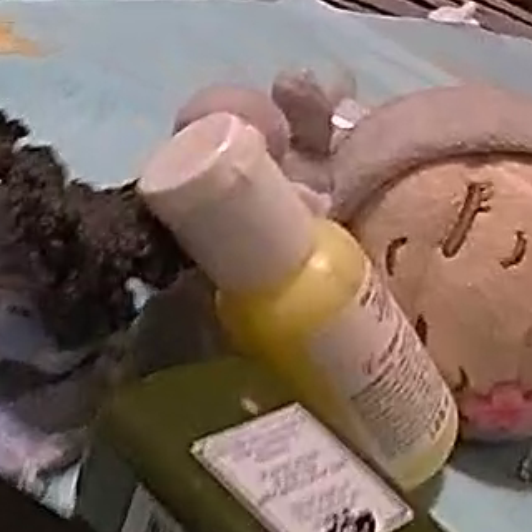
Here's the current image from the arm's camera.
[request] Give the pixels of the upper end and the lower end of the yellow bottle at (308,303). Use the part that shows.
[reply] (170,137) and (435,477)
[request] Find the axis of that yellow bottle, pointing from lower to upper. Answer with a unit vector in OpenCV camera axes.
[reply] [-0.59, -0.72, -0.37]
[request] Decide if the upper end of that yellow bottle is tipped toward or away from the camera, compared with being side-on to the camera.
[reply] toward
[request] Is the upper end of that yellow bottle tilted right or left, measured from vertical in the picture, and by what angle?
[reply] 38° left
